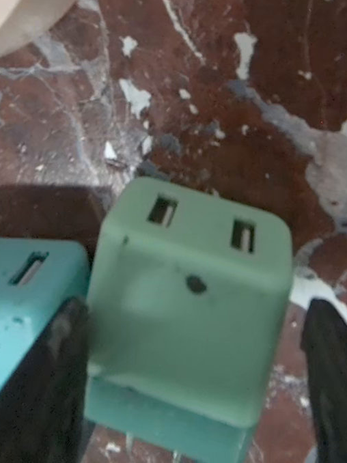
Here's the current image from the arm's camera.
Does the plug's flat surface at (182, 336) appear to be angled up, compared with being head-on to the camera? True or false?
False
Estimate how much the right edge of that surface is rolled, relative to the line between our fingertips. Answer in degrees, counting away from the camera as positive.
-7
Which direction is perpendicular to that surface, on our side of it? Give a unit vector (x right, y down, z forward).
[-0.15, 0.40, -0.90]
